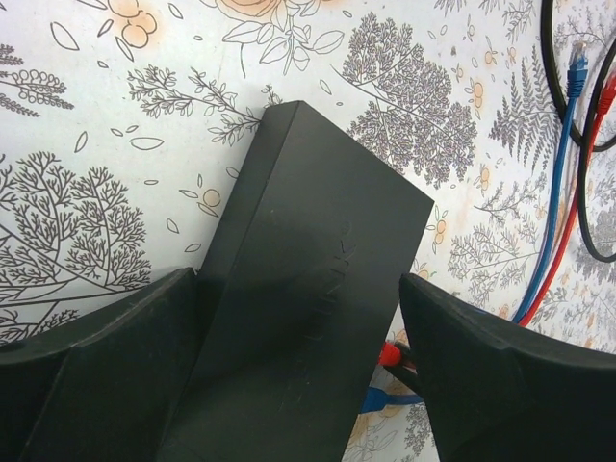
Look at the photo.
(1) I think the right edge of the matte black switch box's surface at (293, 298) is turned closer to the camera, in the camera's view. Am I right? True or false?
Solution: false
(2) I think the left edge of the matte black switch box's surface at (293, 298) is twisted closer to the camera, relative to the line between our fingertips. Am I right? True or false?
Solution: true
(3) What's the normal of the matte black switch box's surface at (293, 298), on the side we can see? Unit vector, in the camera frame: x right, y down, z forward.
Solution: x=0.61, y=0.14, z=-0.78
